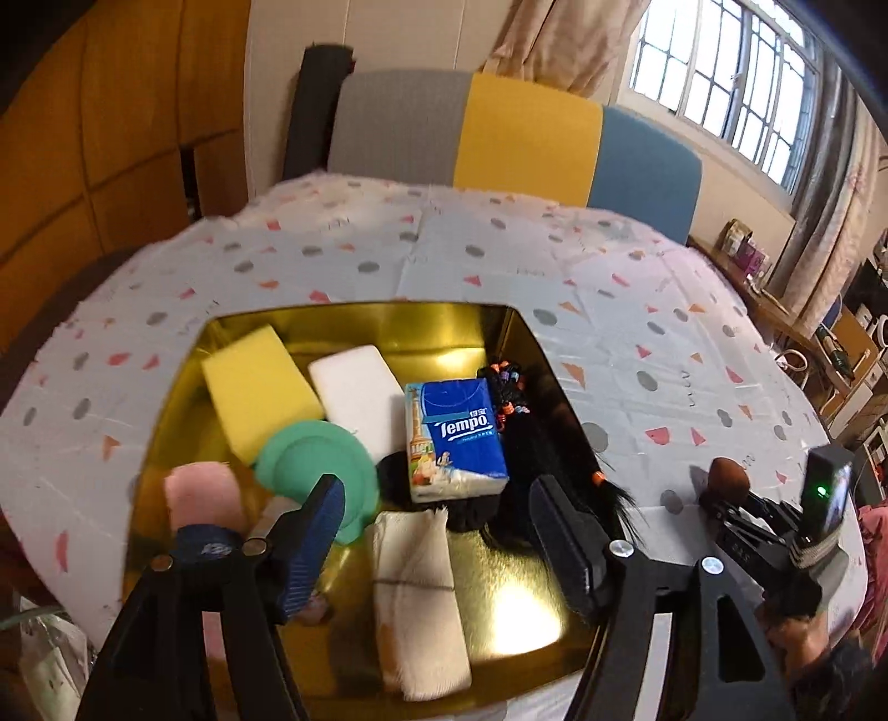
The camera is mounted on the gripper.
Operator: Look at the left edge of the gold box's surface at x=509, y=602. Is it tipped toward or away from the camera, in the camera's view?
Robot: Toward the camera.
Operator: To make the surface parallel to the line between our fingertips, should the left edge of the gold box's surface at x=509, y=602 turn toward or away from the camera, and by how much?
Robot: Turn it 7 deg away from the camera.
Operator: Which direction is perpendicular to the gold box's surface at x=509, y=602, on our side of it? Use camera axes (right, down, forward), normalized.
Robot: x=0.15, y=-0.71, z=-0.69
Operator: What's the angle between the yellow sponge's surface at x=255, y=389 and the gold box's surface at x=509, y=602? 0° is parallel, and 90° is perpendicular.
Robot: 5 deg.
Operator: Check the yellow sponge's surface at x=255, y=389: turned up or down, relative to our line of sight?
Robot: Up.
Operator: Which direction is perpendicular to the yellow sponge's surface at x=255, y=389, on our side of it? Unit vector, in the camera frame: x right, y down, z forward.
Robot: x=0.12, y=-0.65, z=-0.75
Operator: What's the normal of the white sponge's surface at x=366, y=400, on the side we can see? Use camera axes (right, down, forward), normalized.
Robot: x=0.18, y=-0.69, z=-0.70
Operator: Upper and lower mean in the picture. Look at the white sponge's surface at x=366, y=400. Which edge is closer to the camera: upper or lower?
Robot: The lower edge.
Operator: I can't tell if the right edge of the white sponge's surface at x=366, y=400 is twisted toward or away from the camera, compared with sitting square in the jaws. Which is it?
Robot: Away from the camera.
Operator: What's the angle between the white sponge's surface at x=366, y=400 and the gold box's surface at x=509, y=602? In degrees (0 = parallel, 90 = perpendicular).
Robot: 2 deg.
